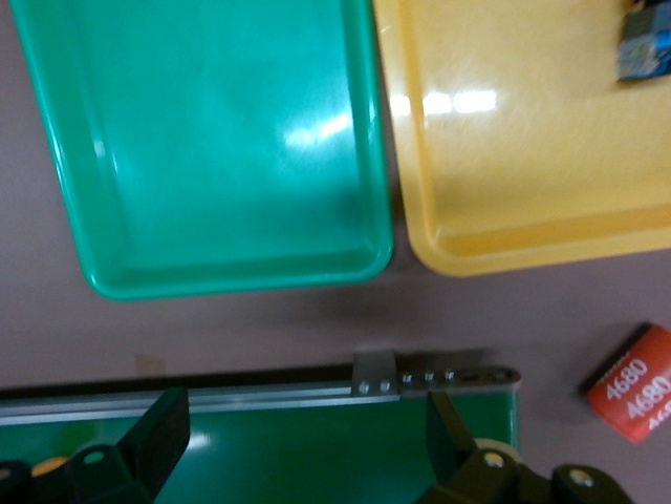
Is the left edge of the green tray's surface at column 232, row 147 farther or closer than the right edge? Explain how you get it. Normal (right, down, forward): (-0.12, 0.23, -0.97)
Result: Farther
